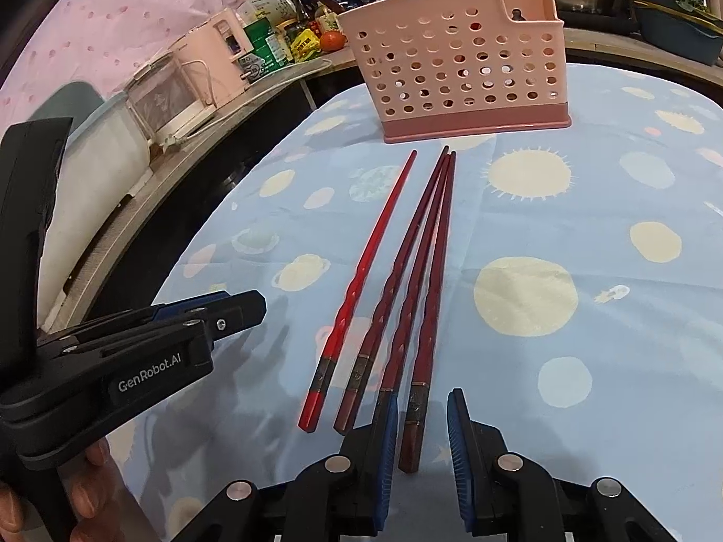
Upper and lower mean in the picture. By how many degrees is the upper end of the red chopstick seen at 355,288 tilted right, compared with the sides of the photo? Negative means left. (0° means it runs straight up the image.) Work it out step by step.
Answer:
Ends: upper 415,150; lower 305,431
Result: 21
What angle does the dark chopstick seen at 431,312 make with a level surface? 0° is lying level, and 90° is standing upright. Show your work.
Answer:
Ends: upper 453,152; lower 407,473
Axis, lower to upper (right, down, forward): x=0.24, y=-0.77, z=0.60
Up: x=-0.38, y=-0.63, z=-0.67
Result: 0 deg
